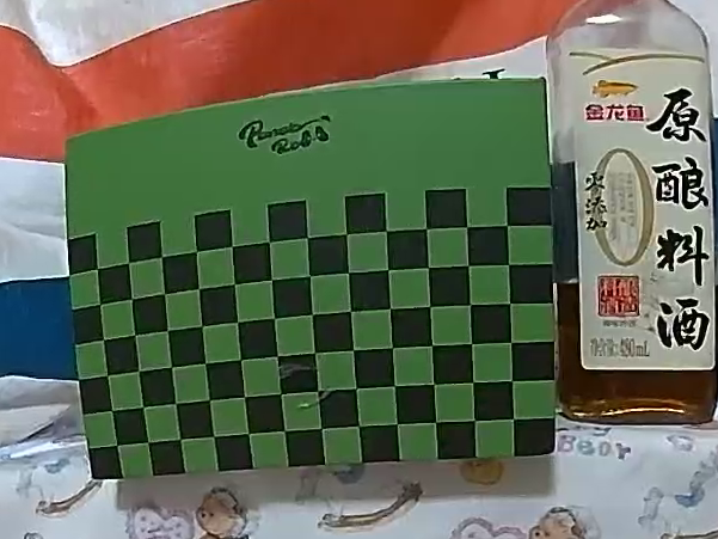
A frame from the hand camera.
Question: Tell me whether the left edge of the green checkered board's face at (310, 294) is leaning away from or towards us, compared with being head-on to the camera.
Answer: away

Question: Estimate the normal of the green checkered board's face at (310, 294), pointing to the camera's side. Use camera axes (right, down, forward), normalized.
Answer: [-0.13, -0.01, -0.99]

